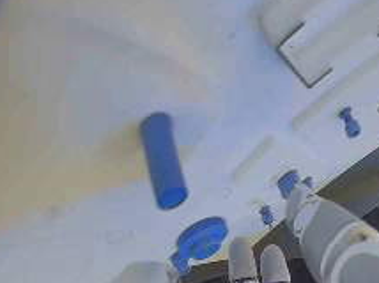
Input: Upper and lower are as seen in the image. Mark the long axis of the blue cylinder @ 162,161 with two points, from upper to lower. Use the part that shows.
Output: 152,114 and 175,207
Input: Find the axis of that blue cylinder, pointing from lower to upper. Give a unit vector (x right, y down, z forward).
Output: [-0.29, -0.72, 0.63]
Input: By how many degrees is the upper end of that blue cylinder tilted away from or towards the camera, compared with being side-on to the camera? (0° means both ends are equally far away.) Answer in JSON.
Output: {"direction": "away", "degrees": 39}
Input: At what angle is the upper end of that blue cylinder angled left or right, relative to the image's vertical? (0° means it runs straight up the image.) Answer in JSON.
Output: {"direction": "left", "degrees": 14}
